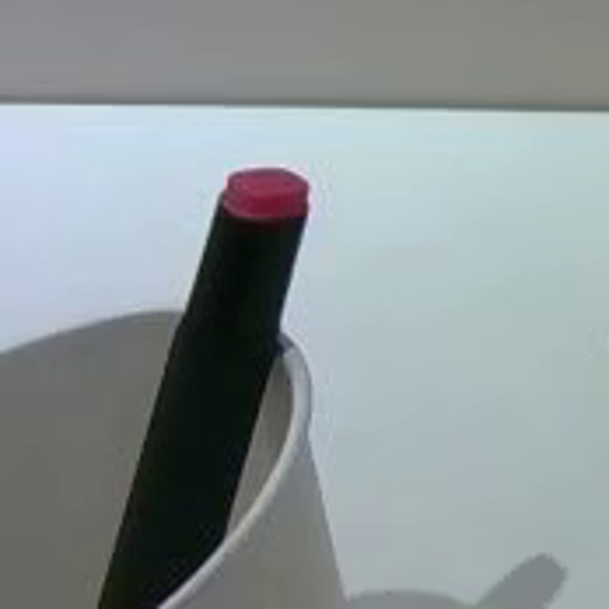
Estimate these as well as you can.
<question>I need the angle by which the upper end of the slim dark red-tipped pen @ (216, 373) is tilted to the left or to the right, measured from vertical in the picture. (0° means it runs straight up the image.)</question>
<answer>17 degrees right</answer>
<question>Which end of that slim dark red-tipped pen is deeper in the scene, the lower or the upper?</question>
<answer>lower</answer>
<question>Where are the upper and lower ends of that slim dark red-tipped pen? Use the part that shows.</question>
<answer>(276, 169) and (144, 607)</answer>
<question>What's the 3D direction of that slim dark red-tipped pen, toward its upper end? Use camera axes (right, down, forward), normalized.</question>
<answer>(0.17, -0.91, -0.37)</answer>
